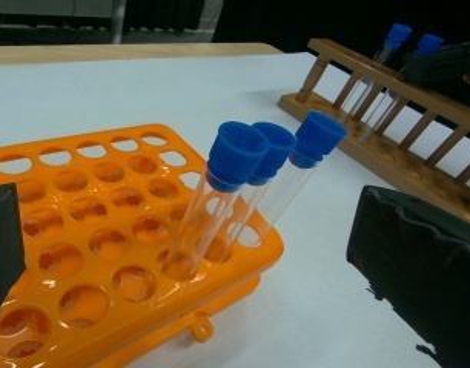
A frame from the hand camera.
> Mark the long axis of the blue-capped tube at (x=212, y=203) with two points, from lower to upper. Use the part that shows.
(x=175, y=280) and (x=249, y=124)
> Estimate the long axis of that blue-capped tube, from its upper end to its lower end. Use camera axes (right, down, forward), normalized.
x=-0.36, y=0.72, z=0.60
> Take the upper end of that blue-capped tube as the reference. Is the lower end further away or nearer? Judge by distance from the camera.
further away
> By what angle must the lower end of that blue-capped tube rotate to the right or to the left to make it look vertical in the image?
turn it right by 26°
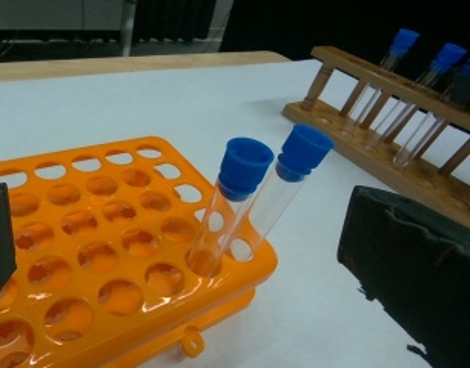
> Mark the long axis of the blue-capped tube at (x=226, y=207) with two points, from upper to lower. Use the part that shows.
(x=256, y=140) and (x=197, y=274)
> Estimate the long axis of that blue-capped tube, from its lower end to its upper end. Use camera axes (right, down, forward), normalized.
x=0.29, y=-0.70, z=-0.65
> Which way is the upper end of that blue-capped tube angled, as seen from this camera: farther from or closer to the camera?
closer
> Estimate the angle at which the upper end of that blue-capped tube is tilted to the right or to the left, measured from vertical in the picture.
right by 24°
